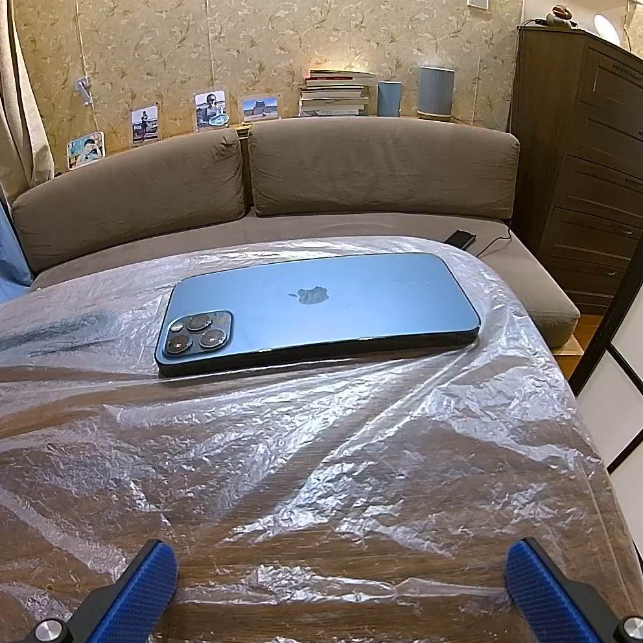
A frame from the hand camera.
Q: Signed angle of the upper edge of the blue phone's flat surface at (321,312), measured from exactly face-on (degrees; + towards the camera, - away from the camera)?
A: -52
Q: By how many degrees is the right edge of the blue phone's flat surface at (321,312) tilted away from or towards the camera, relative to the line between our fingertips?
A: 0°.
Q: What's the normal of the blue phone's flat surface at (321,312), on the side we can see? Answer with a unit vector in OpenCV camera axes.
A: x=-0.05, y=-0.77, z=-0.63
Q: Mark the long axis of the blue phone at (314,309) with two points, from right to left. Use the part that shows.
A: (478,296) and (151,338)
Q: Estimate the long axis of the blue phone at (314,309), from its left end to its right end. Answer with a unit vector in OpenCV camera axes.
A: x=0.99, y=-0.12, z=0.07
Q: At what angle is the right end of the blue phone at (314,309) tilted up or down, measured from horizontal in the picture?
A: 7° up.
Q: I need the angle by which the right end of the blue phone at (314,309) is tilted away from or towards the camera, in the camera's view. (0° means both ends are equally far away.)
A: 4° away from the camera.
